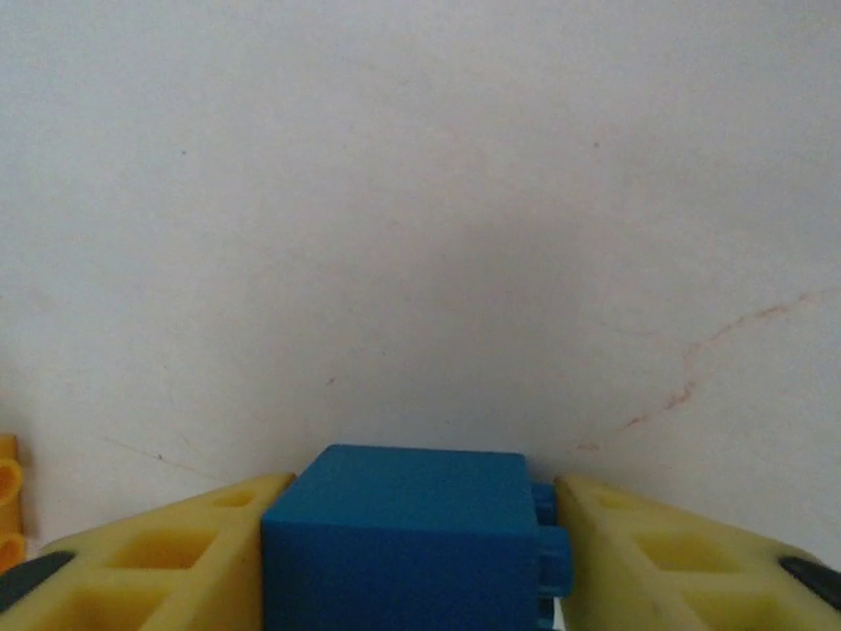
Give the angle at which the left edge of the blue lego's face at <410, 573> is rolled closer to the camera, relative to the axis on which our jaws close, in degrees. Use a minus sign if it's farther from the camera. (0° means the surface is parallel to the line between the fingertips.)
-5
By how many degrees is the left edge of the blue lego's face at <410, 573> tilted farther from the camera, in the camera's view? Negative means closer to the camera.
7
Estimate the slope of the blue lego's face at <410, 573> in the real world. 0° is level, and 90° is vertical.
4 deg
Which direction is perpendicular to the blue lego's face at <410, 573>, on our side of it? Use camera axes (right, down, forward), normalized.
[-0.09, 0.03, -1.00]
